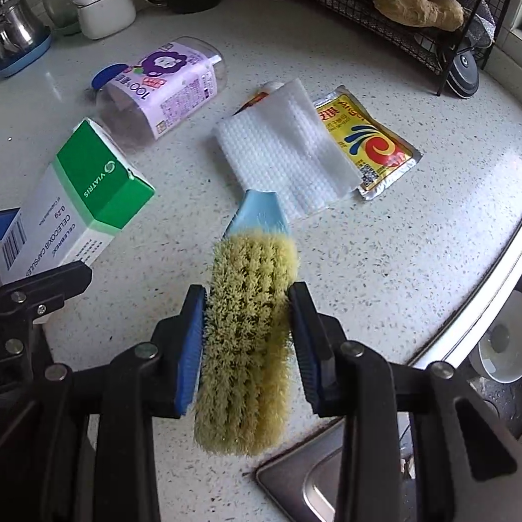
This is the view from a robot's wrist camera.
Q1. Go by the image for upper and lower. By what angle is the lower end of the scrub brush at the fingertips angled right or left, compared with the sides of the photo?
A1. Left by 6°

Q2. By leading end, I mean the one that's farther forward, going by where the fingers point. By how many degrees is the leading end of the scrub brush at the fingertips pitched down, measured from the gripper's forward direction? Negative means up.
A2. -48

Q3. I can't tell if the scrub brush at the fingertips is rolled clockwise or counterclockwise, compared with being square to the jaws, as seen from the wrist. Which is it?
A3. Clockwise

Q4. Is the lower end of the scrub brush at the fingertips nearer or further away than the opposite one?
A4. Nearer

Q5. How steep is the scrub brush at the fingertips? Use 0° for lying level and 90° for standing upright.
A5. 0°

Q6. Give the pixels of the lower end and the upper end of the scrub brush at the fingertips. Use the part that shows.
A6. x=232, y=455 and x=261, y=191

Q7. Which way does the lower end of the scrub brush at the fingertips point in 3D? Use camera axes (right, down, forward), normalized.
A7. [-0.09, 0.94, -0.32]

